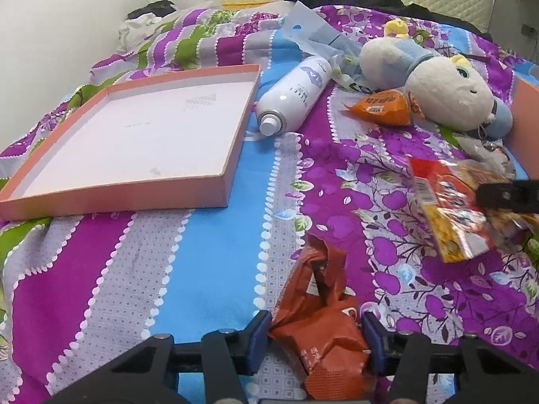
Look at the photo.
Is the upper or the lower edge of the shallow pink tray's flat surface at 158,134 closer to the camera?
Lower
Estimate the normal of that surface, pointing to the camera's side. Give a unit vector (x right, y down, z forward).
[-0.04, -0.76, -0.65]
